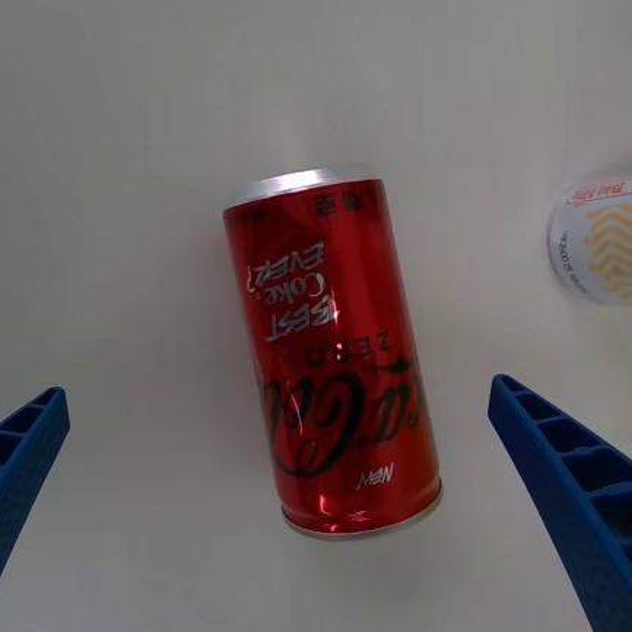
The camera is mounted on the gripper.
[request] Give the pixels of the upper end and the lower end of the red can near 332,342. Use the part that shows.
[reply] 306,170 and 361,533
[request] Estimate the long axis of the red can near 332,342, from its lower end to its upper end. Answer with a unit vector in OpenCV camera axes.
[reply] [-0.15, -0.98, -0.14]
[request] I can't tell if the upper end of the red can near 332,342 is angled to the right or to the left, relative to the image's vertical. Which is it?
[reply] To the left
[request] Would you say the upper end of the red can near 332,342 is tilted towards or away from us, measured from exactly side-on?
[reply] Towards us
